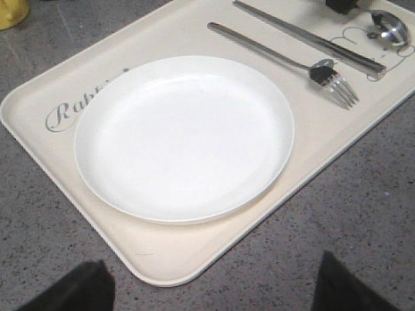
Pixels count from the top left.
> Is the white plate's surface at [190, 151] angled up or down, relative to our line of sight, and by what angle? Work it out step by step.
Normal (right, down, forward): [-0.08, -0.63, -0.77]
Result: up by 40°
